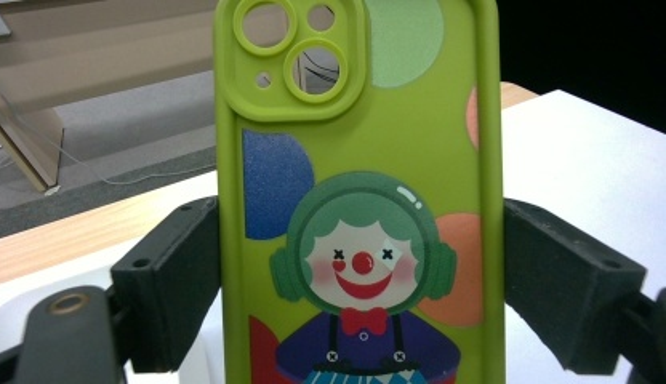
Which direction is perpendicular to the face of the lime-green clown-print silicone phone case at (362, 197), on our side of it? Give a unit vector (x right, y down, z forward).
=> (-0.03, 0.01, -1.00)
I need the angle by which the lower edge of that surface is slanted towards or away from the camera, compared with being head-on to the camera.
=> 1° away from the camera
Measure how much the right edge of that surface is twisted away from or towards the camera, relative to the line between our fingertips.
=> 3° towards the camera
